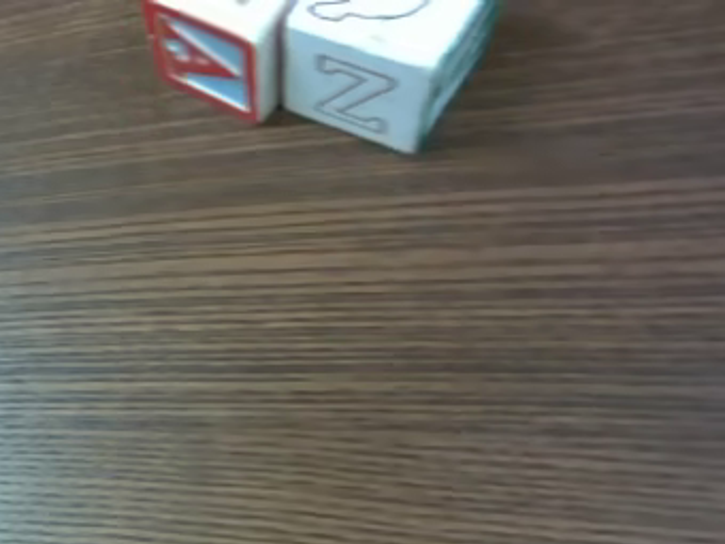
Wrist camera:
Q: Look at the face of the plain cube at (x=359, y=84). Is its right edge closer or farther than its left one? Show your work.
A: Normal (right, down, forward): x=-0.43, y=0.81, z=-0.39
Result: closer
